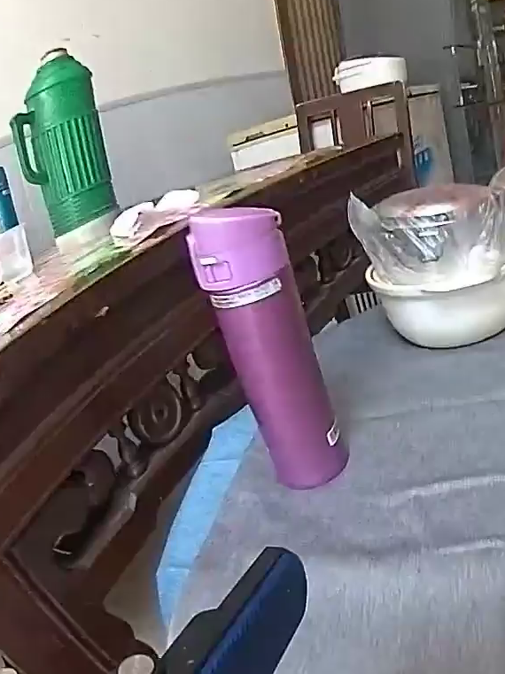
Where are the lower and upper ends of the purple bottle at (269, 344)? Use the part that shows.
(322, 484) and (228, 200)
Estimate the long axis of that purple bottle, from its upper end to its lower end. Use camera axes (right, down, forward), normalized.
x=0.32, y=0.89, z=0.31
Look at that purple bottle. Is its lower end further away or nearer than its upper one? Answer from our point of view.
further away
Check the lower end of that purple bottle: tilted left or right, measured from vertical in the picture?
right
